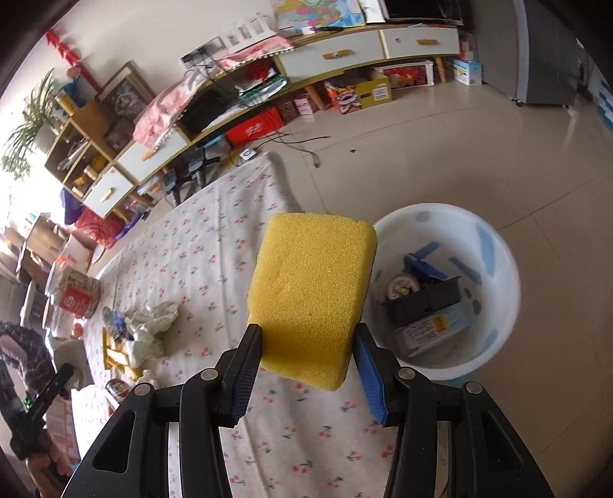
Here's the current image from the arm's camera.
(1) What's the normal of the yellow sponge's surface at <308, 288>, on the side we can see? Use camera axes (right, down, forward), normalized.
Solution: (-0.31, -0.32, -0.89)
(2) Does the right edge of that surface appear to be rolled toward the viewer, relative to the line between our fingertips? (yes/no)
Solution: Yes
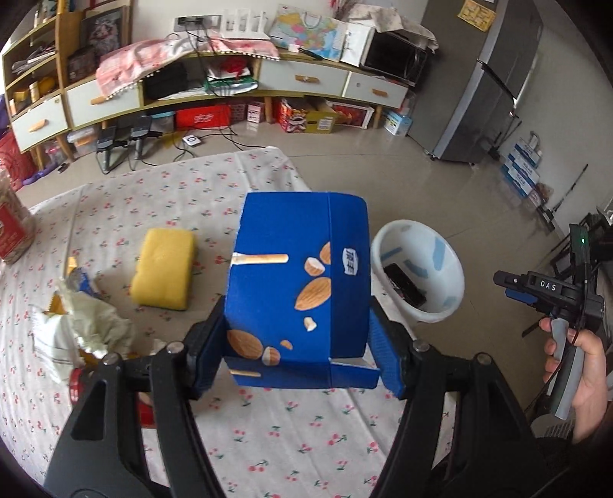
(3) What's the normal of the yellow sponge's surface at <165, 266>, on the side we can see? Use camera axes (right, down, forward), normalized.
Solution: (0.24, -0.54, -0.81)
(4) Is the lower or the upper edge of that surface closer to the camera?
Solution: Lower
